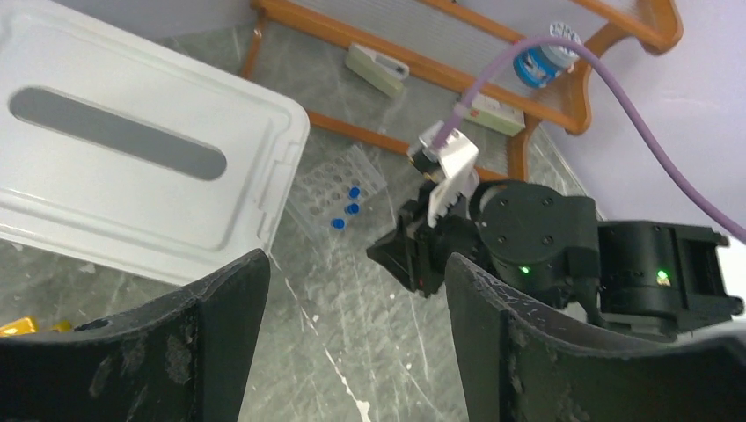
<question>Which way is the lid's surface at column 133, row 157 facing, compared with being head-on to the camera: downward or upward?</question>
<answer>upward</answer>
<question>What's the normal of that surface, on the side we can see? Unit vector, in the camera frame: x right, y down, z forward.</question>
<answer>(0.37, -0.34, -0.87)</answer>
